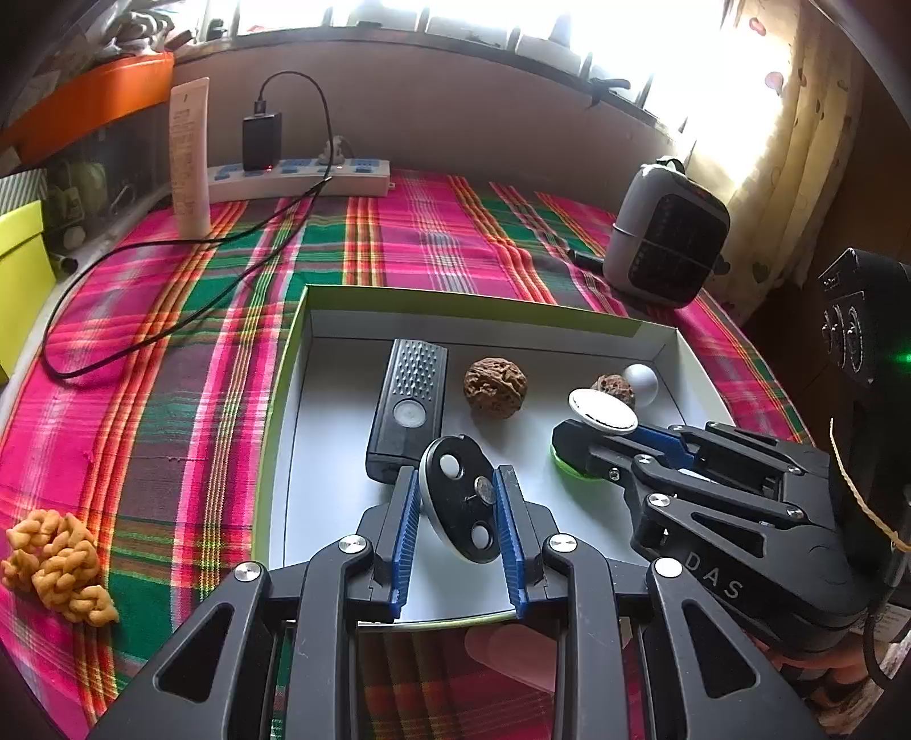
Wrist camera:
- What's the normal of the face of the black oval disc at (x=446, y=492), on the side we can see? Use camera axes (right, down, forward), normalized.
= (0.59, -0.51, -0.63)
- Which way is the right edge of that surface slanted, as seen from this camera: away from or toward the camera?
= Away from the camera.
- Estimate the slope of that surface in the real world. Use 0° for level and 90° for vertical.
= 24 degrees.
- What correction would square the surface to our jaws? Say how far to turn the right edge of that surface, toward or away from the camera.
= Turn it 35 degrees toward the camera.
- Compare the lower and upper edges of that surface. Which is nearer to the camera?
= The lower edge.
